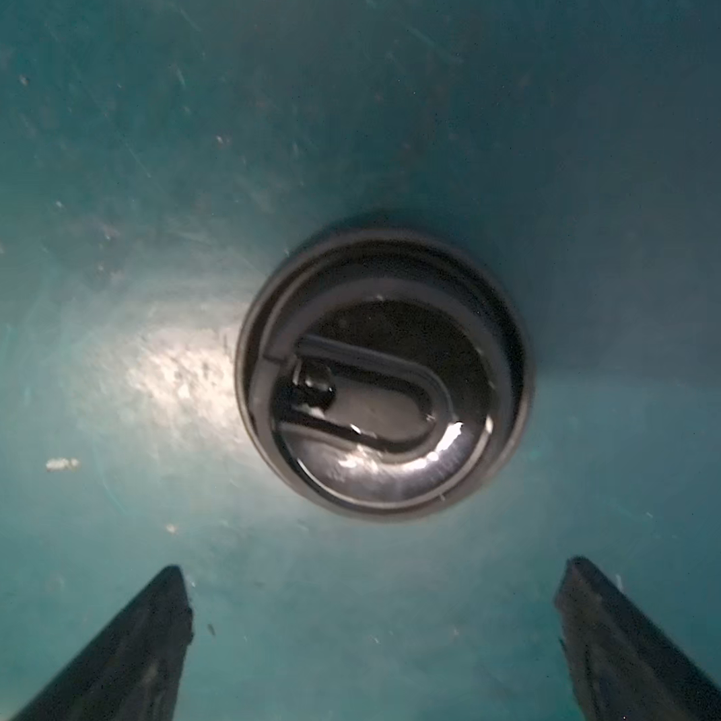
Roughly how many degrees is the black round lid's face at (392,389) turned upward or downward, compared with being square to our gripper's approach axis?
Up by 10 degrees.
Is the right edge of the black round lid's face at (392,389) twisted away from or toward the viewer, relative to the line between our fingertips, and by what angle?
Away by 1 degree.
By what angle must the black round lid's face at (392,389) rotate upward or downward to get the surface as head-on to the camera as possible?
Turn it up by 21 degrees.
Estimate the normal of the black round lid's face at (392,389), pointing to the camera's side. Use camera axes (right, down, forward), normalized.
[0.02, 0.30, -0.95]
